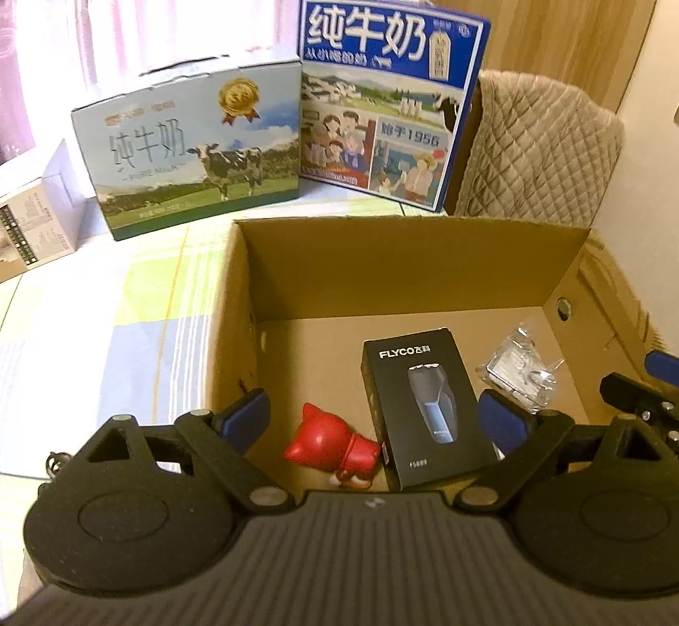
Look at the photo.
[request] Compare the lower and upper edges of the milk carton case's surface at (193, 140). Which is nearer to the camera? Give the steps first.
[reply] Normal (right, down, forward): (0.32, 0.77, -0.55)
Result: The upper edge
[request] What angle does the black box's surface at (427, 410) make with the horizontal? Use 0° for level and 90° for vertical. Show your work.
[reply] Normal (right, down, forward): (0.02, -0.60, -0.80)
Up: (0.04, -0.59, -0.80)
Result: 1°
